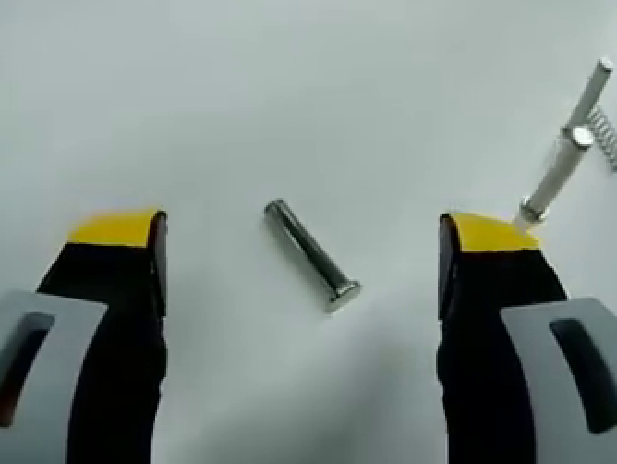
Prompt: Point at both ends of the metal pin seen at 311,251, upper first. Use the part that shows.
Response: 272,201 and 351,299

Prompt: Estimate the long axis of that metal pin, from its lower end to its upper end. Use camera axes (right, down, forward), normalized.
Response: x=-0.56, y=-0.72, z=0.40

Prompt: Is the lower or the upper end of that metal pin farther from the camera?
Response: Upper

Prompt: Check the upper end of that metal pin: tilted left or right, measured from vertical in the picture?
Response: Left

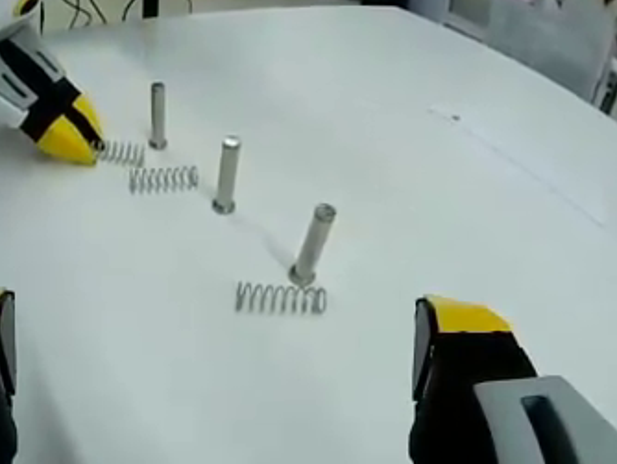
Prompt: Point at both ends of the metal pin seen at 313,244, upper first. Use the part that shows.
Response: 327,204 and 298,284

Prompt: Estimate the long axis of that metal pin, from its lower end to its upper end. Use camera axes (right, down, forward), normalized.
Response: x=0.22, y=-0.68, z=-0.70

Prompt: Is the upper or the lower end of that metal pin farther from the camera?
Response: Lower

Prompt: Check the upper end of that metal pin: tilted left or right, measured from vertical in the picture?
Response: Right

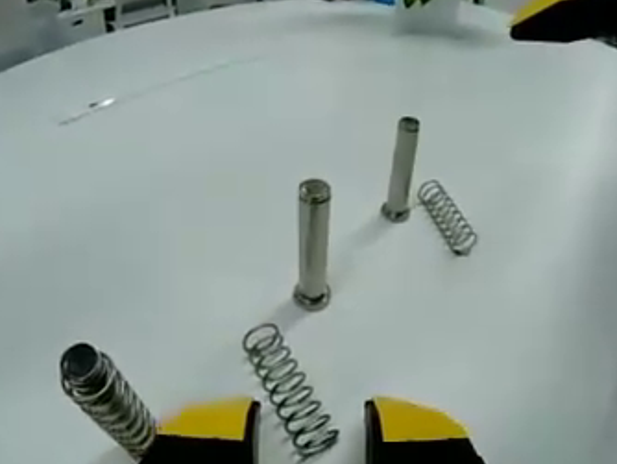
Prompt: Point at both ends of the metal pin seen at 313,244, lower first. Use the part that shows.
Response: 311,309 and 316,180

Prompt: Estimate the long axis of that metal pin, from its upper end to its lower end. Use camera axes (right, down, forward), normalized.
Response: x=-0.02, y=0.76, z=0.65

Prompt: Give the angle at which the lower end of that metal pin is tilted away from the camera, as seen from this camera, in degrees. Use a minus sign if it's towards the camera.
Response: 44

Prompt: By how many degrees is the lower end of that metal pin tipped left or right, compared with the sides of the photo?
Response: 2° left

